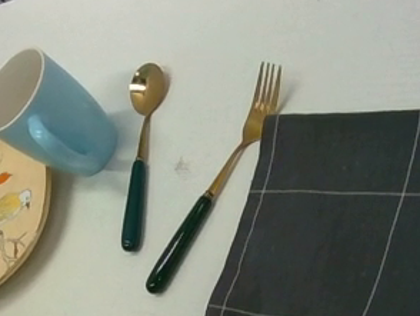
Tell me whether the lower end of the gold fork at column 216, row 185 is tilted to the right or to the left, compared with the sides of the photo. left
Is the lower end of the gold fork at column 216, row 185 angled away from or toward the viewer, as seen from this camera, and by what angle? 12 deg toward
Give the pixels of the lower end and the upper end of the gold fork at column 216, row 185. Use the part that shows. column 151, row 292 and column 286, row 71
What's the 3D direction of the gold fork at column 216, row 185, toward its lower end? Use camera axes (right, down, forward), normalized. [-0.51, 0.83, -0.24]
